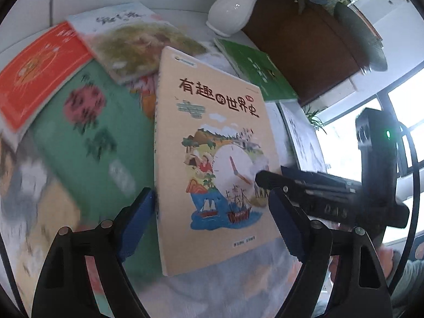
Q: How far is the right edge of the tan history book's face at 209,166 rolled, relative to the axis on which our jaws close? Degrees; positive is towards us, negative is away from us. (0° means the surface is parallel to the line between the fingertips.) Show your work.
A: Normal (right, down, forward): (0.57, -0.29, -0.77)
Line between the fingertips: (1.00, 0.01, 0.02)
Result: -34
